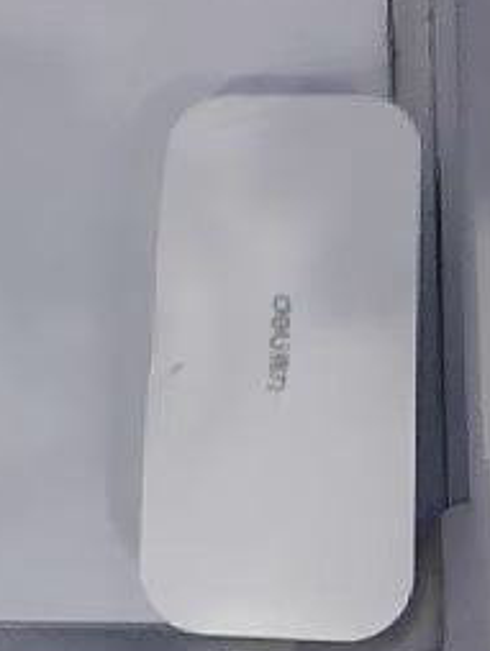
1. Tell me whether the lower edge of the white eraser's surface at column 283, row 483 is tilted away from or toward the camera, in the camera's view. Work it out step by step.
Normal (right, down, forward): x=-0.17, y=-0.30, z=-0.94
Result: Toward the camera
